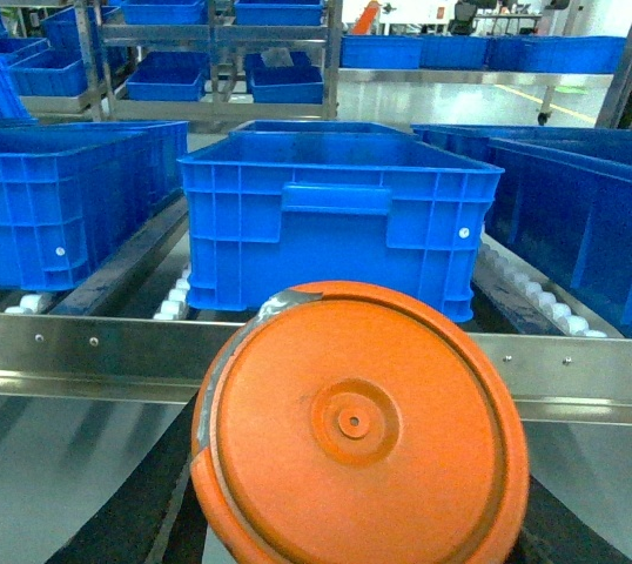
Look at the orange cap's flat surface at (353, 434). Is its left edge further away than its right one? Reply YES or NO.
NO
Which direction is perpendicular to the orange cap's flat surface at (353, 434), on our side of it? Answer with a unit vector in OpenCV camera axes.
[0.10, -0.28, -0.95]
